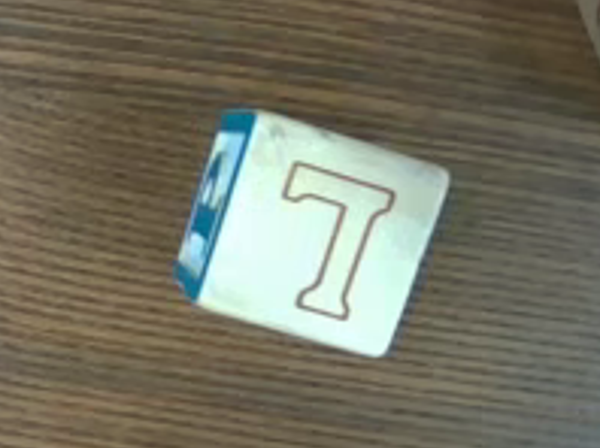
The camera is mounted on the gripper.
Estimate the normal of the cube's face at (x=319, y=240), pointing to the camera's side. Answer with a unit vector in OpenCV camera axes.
(0.20, 0.10, -0.97)
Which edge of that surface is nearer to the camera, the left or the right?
left
